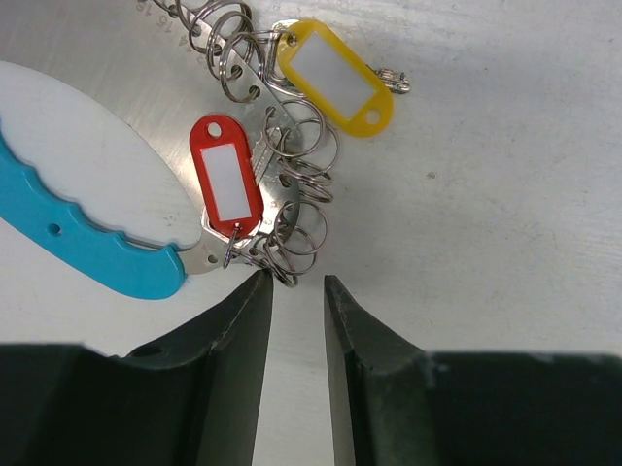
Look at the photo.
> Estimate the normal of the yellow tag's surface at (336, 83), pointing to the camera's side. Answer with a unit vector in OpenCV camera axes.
x=-0.05, y=0.38, z=-0.92
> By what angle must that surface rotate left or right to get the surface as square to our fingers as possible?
Turn it right by 3°.
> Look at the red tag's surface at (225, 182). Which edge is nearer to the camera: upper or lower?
Upper.
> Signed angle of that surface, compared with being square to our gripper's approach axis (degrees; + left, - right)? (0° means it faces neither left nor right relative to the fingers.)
3
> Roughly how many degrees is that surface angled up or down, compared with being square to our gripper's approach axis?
Up by 30°.
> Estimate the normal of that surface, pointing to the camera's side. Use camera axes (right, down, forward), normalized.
x=-0.05, y=0.34, z=-0.94
